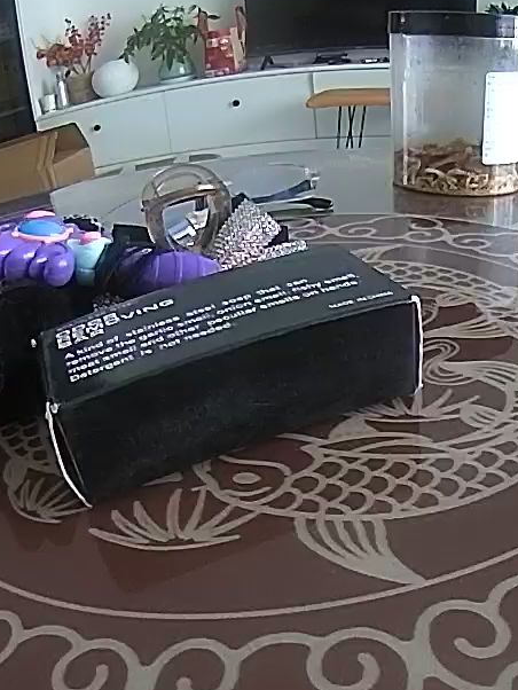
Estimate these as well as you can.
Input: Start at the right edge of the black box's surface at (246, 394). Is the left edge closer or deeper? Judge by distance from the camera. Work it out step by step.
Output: Normal (right, down, forward): x=0.31, y=0.38, z=-0.87
Result: Closer.
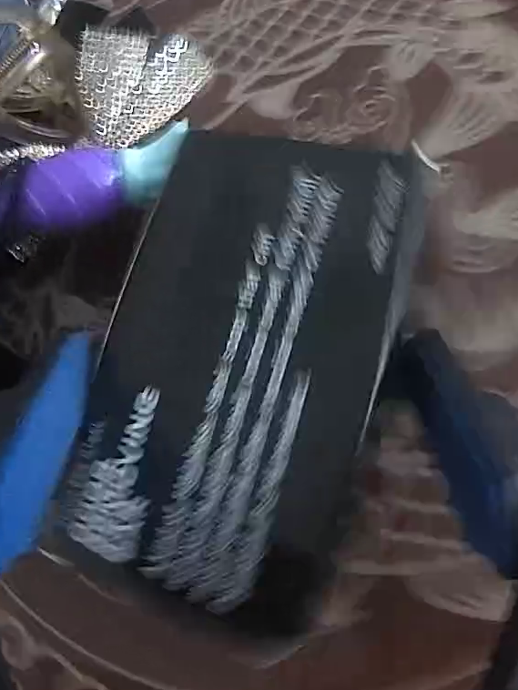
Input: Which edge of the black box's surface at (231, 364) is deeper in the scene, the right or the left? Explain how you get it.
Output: Normal (right, down, forward): x=-0.24, y=-0.18, z=-0.95
Result: The left edge.
